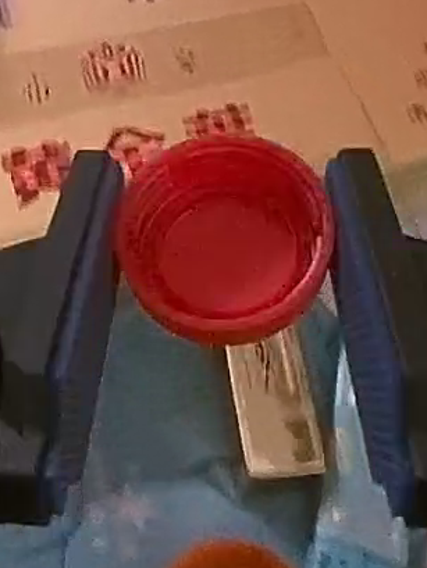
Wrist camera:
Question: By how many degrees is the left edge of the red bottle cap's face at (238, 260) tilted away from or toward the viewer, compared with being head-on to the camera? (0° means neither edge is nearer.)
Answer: Toward by 7°

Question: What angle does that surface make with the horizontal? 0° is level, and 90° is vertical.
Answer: 16°

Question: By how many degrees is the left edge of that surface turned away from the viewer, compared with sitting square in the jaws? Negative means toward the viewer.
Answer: -5

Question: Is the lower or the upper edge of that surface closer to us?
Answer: Lower

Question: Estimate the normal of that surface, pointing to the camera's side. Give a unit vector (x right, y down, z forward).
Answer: (0.08, -0.21, -0.97)

